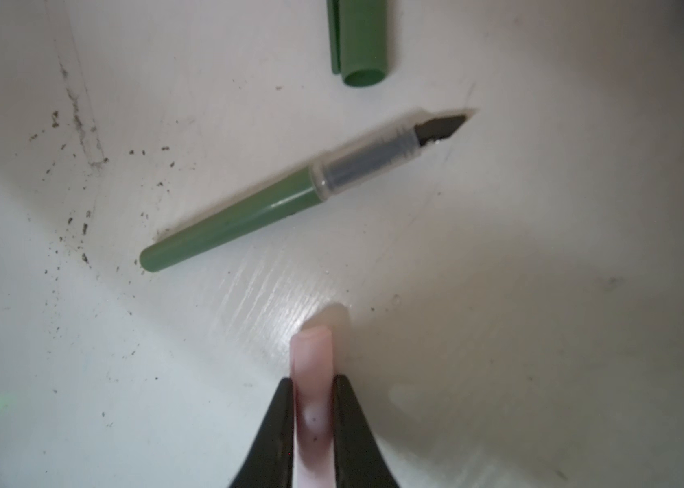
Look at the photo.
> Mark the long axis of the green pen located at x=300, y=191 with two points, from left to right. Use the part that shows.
x=141, y=264 and x=466, y=115
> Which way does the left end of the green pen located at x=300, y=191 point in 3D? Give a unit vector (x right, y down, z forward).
(-0.92, 0.32, 0.23)
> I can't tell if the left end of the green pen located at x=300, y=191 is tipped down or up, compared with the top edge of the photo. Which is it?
down
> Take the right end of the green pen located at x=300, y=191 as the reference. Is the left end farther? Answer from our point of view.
yes
